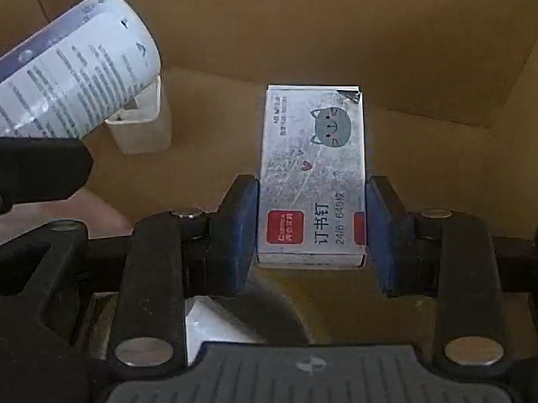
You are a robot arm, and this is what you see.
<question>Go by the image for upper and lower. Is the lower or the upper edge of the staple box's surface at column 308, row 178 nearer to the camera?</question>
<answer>lower</answer>
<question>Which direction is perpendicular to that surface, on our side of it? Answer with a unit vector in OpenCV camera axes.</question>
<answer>(-0.04, -0.37, -0.93)</answer>
